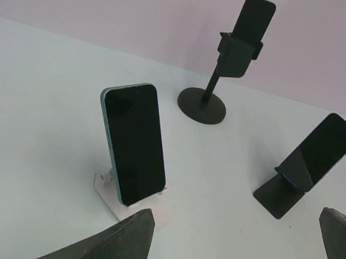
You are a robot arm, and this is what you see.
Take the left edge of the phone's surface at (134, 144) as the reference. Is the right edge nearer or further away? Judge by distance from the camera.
further away
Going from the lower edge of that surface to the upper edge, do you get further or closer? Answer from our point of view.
closer
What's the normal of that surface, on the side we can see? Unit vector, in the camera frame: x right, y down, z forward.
x=0.66, y=0.18, z=-0.73
